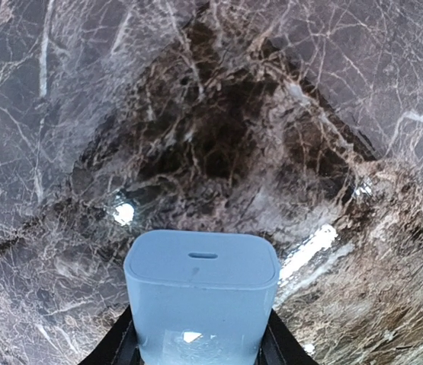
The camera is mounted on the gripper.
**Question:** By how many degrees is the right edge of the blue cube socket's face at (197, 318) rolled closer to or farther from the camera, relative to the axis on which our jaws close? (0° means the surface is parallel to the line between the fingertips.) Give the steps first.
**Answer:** Normal (right, down, forward): x=0.00, y=0.26, z=-0.97
Line between the fingertips: x=1.00, y=-0.01, z=0.04
Result: Closer by 3 degrees

